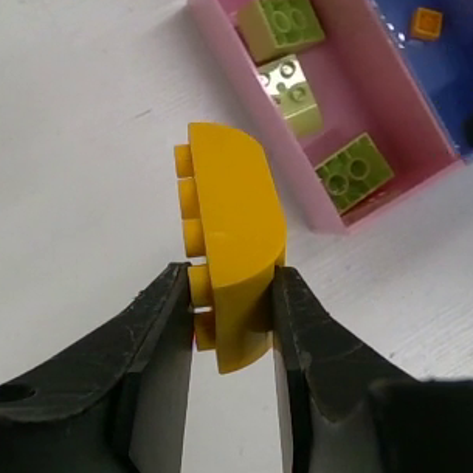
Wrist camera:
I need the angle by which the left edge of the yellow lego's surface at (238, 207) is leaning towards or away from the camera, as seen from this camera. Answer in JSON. {"direction": "towards", "degrees": 5}
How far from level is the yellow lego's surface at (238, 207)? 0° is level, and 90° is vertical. 45 degrees
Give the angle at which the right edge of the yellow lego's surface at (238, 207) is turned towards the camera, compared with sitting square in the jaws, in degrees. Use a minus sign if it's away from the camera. -5
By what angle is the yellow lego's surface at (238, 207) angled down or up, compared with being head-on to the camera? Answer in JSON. {"direction": "up", "degrees": 48}
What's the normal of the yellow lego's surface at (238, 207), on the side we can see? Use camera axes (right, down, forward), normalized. [0.05, -0.71, -0.71]
